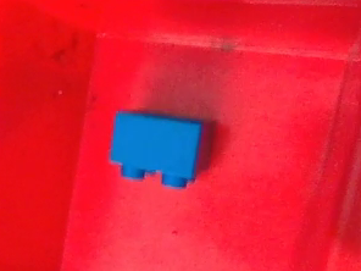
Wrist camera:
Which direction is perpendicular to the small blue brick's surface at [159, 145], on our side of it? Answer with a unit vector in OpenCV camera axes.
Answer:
[-0.19, 0.01, -0.98]
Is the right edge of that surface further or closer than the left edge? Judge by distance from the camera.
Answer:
Closer.
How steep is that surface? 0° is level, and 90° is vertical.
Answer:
3 deg.
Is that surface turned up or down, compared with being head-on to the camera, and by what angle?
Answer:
Down by 2 deg.
